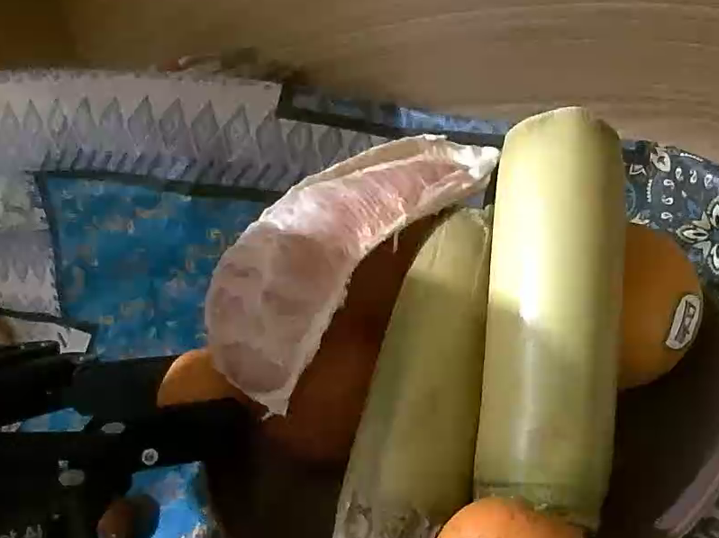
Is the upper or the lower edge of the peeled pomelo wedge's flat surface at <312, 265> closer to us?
Lower.
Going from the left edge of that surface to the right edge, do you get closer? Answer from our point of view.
Yes.
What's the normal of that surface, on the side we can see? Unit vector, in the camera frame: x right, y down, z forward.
x=-0.14, y=-0.48, z=-0.87
